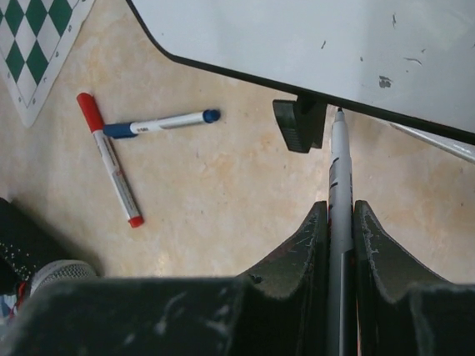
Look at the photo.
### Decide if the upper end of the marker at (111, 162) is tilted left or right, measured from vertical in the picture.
left

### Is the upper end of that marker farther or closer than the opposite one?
farther

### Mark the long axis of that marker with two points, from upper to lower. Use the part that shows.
(82, 92) and (138, 226)

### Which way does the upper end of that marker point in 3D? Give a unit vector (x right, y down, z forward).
[-0.41, -0.87, 0.27]

